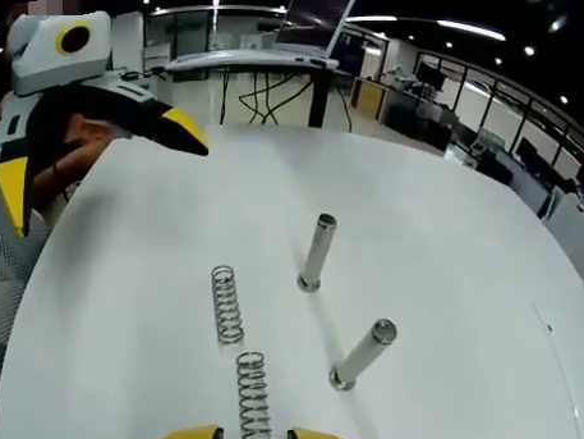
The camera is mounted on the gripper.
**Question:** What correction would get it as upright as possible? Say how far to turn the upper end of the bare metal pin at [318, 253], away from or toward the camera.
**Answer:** turn it away from the camera by 3°

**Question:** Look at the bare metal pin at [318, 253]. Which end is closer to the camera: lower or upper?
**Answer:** upper

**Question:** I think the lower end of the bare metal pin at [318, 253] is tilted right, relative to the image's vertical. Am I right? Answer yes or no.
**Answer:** no

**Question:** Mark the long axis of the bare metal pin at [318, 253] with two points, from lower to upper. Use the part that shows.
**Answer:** [306, 291] and [329, 214]

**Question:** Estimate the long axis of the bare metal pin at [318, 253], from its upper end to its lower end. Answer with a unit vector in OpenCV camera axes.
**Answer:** (-0.14, 0.78, 0.61)

